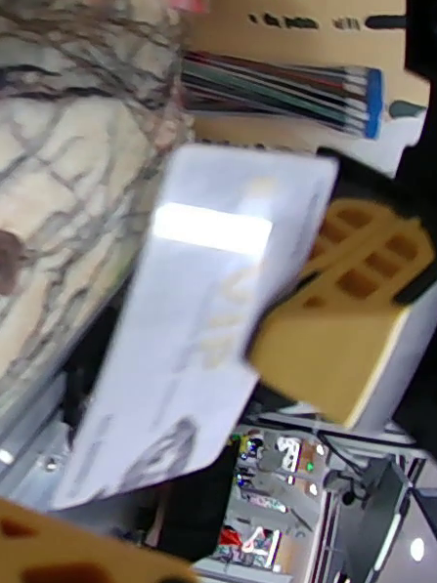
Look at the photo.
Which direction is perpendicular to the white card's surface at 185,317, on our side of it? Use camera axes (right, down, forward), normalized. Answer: [0.64, 0.51, -0.58]
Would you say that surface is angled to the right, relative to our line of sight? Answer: yep
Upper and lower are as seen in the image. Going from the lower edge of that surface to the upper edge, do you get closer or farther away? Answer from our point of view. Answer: closer
